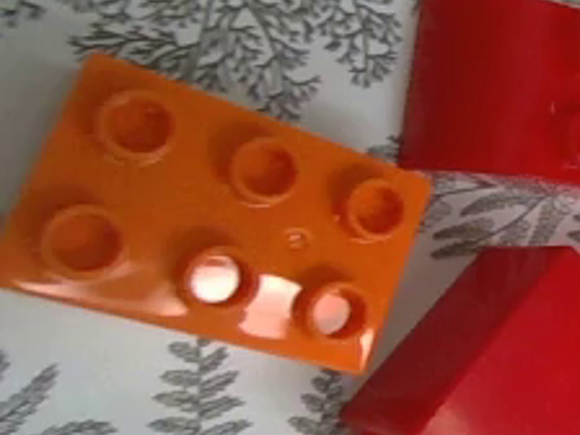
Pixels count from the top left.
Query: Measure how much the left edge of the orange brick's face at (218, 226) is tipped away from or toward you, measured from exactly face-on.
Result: Toward me by 13°
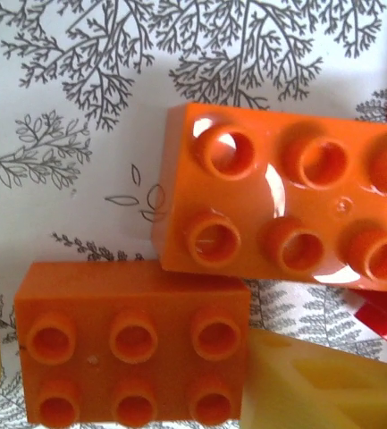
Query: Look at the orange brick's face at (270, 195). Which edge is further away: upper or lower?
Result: The lower edge
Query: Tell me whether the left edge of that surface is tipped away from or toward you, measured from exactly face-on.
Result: Toward me
